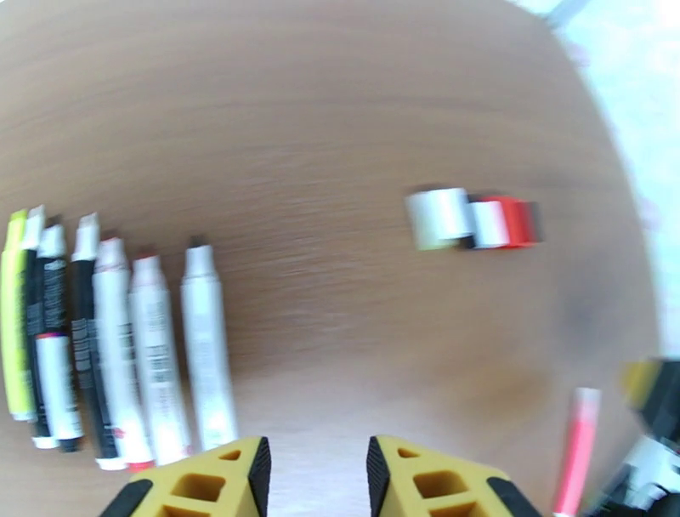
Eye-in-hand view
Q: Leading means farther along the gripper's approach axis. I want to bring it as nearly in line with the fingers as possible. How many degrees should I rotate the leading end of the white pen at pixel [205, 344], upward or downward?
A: Turn it 51° down.
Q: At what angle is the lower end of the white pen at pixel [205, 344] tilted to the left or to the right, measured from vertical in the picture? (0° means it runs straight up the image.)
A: 6° right.
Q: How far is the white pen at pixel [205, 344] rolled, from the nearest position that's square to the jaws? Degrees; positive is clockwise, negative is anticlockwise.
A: -9
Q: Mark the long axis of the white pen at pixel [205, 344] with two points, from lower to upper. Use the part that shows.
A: [220, 449] and [199, 236]
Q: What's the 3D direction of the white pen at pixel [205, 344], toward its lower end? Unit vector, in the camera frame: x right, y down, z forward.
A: [0.12, 0.97, -0.22]
